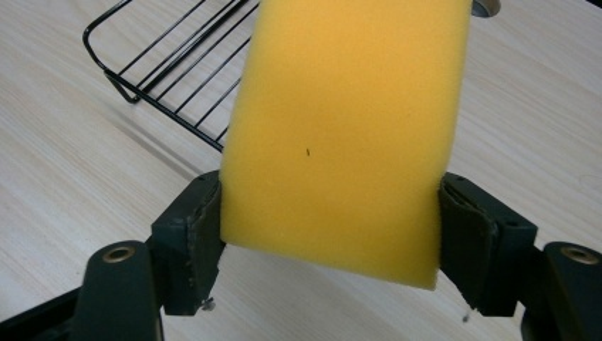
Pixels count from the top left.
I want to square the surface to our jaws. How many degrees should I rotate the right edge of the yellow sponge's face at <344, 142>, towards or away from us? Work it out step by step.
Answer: Normal (right, down, forward): [-0.03, -0.05, -1.00]
Line between the fingertips: [1.00, 0.01, 0.01]
Result: Turn it 2 degrees away from us.
